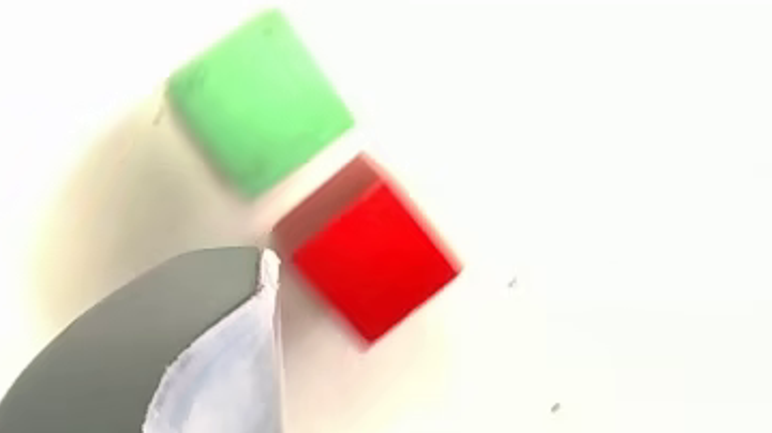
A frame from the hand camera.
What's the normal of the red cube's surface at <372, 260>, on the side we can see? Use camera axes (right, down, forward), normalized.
x=0.23, y=0.20, z=-0.95
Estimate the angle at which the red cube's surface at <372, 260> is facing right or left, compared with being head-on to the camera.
13° right
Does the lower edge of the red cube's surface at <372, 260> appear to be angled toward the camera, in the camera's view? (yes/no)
No
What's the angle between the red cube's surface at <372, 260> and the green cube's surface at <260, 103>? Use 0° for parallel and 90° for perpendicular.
3°
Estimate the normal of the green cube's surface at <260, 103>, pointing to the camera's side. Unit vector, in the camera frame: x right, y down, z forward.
x=0.22, y=0.26, z=-0.94
